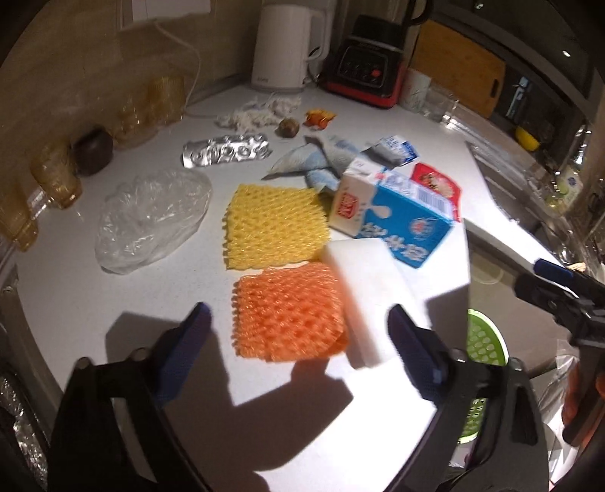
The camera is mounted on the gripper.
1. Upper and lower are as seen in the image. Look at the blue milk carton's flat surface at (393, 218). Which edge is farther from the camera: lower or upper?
Lower.
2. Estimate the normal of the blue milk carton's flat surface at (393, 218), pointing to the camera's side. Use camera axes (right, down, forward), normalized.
x=-0.43, y=0.63, z=-0.65
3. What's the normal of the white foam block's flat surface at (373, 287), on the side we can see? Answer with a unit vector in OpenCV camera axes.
x=0.29, y=-0.62, z=-0.73
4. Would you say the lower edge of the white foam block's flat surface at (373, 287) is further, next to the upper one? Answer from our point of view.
No.
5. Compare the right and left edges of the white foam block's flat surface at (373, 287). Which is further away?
Right.
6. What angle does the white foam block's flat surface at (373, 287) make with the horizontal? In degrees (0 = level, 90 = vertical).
10°.
